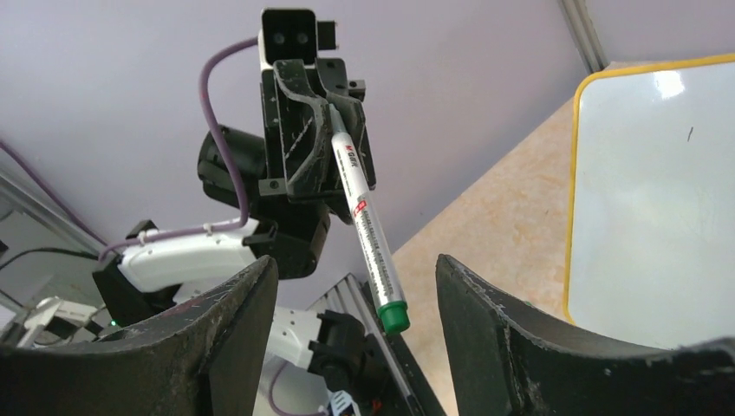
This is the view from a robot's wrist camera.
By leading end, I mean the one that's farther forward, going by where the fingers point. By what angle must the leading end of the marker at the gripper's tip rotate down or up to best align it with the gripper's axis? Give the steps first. Ends: upper (330, 105); lower (400, 332)
Axis, lower to upper (right, down, forward): x=-0.23, y=-0.74, z=0.63
Fingers: x=0.00, y=-0.76, z=0.65
Result: 0 degrees.
